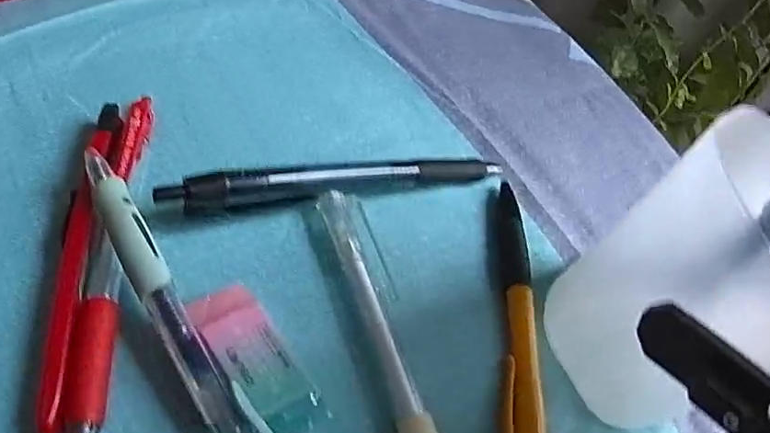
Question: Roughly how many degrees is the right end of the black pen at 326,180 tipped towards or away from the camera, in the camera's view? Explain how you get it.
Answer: Ends: right 499,168; left 153,200
Axis, left to right (right, down, forward): [0.83, -0.11, 0.54]
Result: away by 30 degrees

